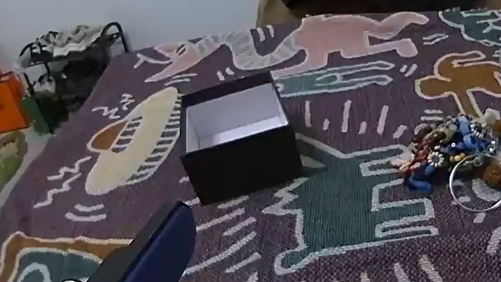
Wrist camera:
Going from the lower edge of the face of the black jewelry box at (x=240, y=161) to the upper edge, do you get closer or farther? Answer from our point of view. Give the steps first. Normal (right, down, forward): (0.13, 0.52, -0.84)
Result: Closer.
